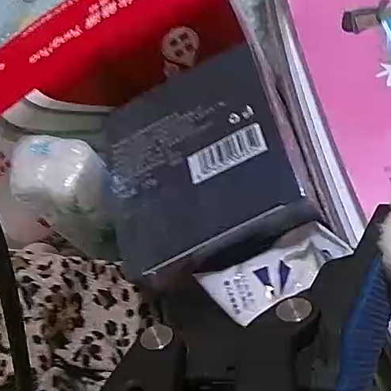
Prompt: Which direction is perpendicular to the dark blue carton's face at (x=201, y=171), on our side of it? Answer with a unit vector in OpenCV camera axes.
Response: [-0.46, -0.36, -0.81]

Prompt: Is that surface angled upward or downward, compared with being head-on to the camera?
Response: upward

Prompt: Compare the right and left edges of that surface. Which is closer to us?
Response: the right edge

